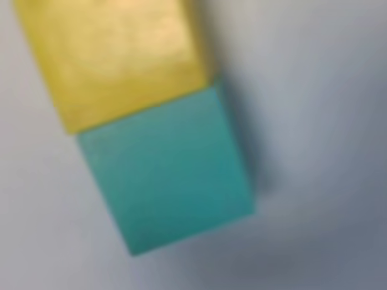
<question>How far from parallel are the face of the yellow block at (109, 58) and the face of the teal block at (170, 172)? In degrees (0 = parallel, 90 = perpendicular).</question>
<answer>0°</answer>
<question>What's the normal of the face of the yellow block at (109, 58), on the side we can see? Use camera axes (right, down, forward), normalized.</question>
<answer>x=-0.04, y=0.20, z=-0.98</answer>
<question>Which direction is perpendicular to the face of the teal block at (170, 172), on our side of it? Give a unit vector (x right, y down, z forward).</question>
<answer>x=-0.04, y=0.20, z=-0.98</answer>
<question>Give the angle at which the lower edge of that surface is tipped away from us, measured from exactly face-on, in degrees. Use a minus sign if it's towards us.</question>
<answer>15</answer>
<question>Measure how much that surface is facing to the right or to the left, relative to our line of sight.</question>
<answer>5° to the left</answer>
